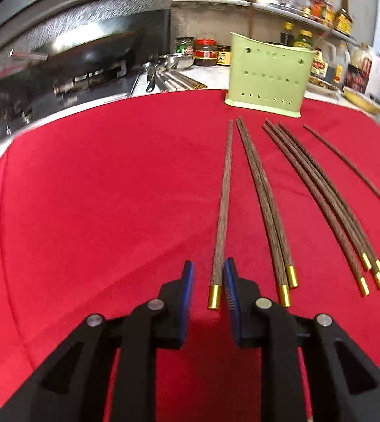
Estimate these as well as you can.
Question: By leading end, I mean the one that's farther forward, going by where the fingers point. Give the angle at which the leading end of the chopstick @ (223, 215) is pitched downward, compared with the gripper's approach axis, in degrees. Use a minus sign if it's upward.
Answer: -38

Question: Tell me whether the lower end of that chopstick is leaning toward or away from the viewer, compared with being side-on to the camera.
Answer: Toward

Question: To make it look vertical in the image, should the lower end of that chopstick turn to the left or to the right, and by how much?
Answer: Turn it right by 5°

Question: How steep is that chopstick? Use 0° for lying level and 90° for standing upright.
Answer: 0°

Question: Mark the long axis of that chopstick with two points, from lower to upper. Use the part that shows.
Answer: (213, 310) and (231, 119)

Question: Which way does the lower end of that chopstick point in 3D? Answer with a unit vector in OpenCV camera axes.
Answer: [-0.18, 0.77, -0.61]

